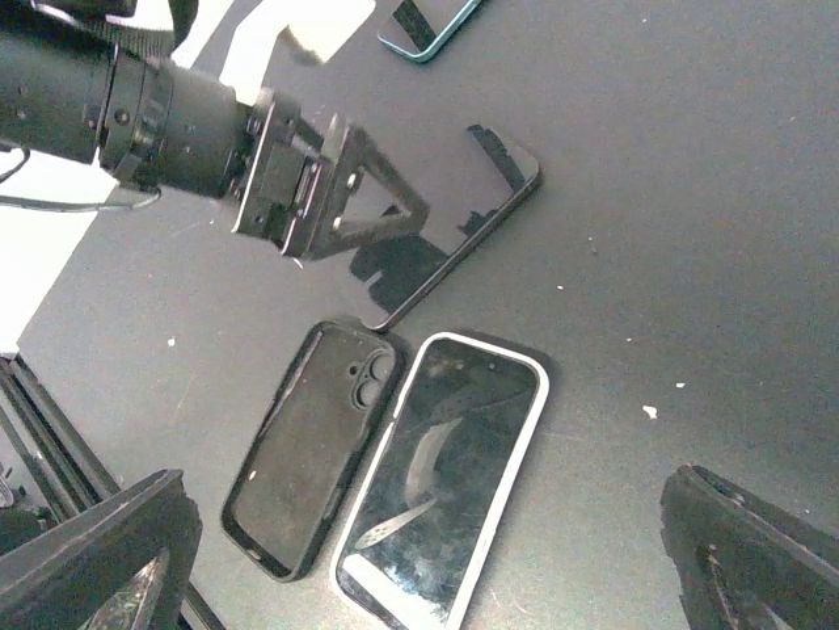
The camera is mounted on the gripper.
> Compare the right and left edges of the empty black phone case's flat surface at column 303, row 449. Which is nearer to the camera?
Right
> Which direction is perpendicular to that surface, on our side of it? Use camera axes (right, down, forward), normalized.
(-0.46, -0.35, -0.81)
